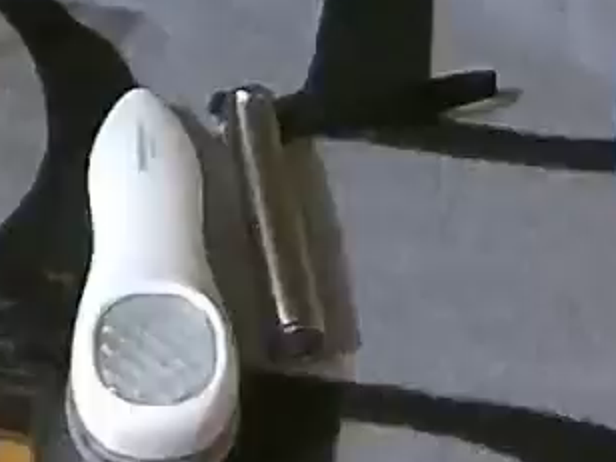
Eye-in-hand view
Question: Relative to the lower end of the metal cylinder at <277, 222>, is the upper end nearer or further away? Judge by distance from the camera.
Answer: Further away.

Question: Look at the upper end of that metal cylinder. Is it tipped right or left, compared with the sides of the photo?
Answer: Left.

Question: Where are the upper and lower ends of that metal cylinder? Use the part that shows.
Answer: <244, 86> and <308, 358>

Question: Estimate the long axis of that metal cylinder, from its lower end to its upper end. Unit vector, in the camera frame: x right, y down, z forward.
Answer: (-0.20, -0.75, 0.63)

